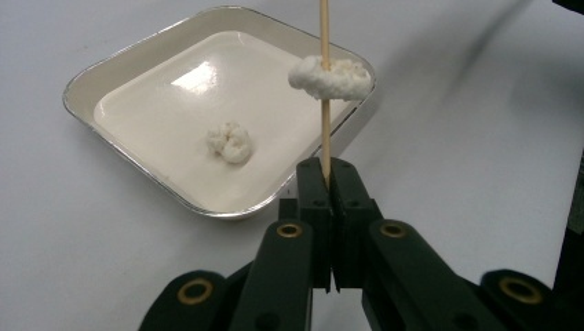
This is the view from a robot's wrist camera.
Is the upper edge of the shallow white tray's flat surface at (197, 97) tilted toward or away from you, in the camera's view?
away
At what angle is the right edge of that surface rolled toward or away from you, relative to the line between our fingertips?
away by 2°
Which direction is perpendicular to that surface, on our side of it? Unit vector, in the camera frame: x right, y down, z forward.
[0.04, -0.59, -0.80]
